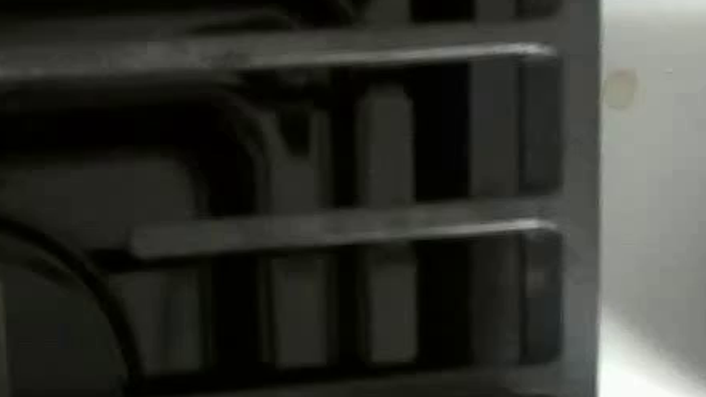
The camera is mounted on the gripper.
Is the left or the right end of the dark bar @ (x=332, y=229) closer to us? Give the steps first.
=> Ends: right (x=557, y=213); left (x=131, y=243)
Axis, left to right (right, down, forward): (0.85, -0.02, 0.52)
Result: Left.
